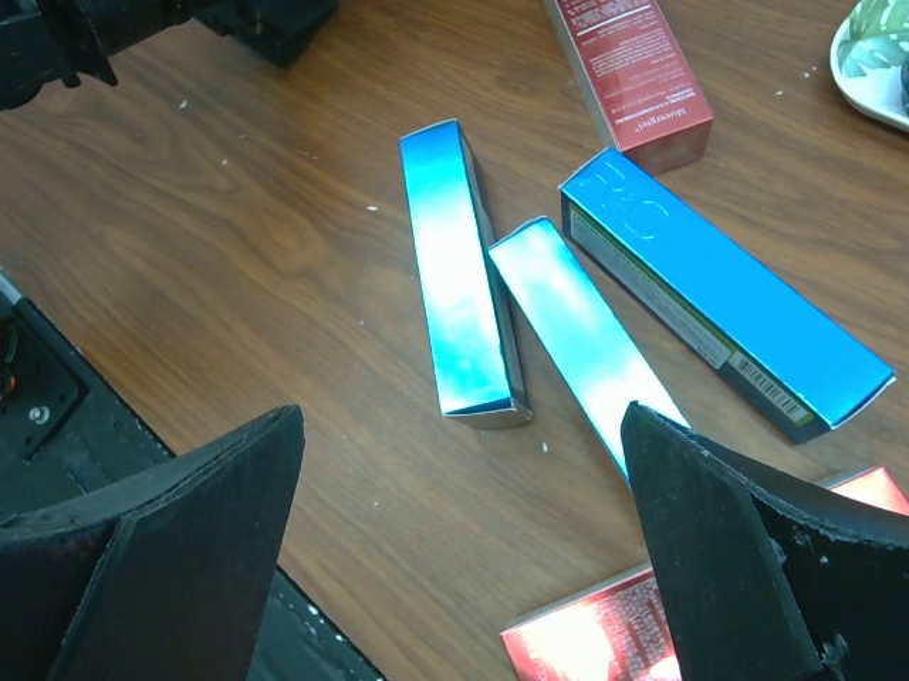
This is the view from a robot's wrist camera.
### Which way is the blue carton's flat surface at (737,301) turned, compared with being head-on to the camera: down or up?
up

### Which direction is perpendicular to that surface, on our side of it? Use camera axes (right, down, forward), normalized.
(-0.27, -0.30, -0.92)

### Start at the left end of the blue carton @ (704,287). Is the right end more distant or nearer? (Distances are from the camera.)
nearer

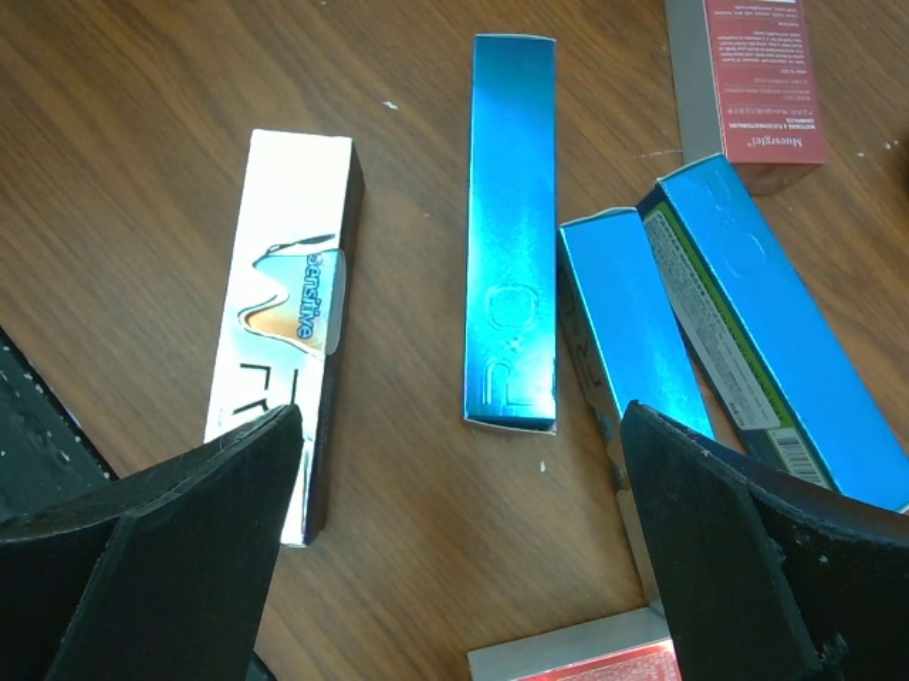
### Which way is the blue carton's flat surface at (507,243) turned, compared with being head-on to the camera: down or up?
up

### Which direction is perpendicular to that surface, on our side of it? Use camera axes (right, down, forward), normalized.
(0.02, -0.18, -0.98)

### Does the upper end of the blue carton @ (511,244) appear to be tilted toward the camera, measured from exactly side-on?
no

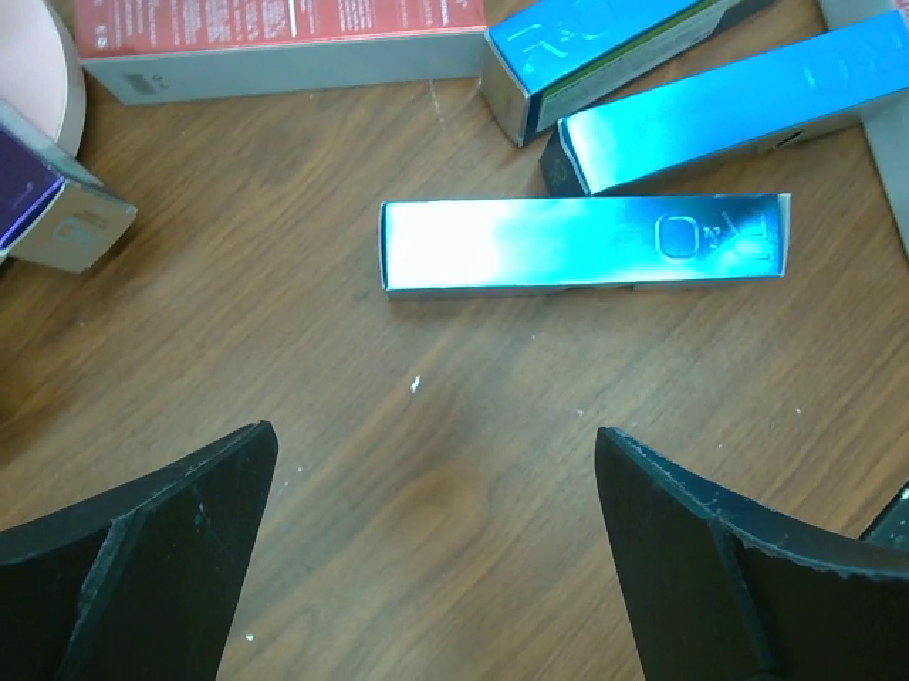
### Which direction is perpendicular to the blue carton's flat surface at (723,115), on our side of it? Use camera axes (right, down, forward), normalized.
(0.05, -0.10, -0.99)

